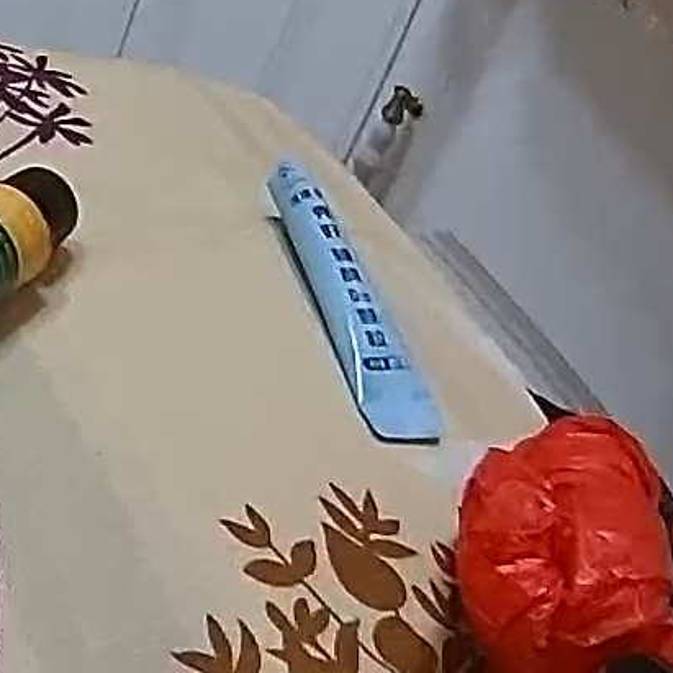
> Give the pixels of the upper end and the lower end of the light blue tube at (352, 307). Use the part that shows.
(281, 163) and (413, 455)
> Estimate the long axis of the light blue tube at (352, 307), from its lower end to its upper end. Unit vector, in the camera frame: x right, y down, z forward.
[-0.36, -0.81, 0.45]
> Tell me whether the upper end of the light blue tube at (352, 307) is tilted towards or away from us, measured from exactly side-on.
Away.
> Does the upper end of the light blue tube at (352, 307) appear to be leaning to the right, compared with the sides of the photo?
No.
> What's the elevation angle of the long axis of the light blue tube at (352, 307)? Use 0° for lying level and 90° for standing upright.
11°.
